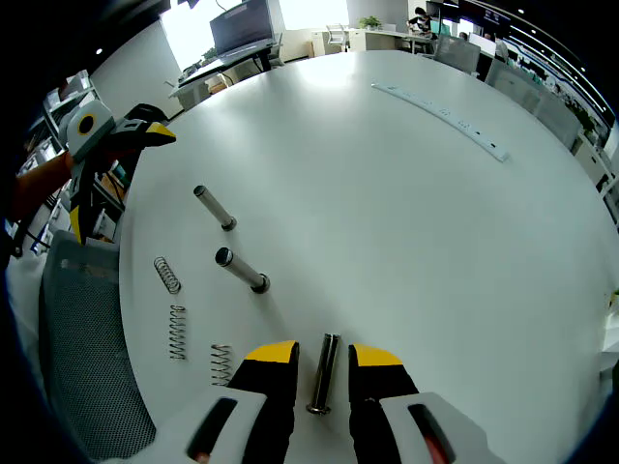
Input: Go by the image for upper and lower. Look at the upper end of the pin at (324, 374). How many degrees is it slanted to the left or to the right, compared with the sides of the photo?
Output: to the right by 10°
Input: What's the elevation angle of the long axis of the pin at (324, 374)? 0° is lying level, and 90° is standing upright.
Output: 3°
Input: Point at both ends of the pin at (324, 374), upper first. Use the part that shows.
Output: (331, 334) and (317, 414)
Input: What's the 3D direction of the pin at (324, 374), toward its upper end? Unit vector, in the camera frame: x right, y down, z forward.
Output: [0.18, -0.83, 0.52]
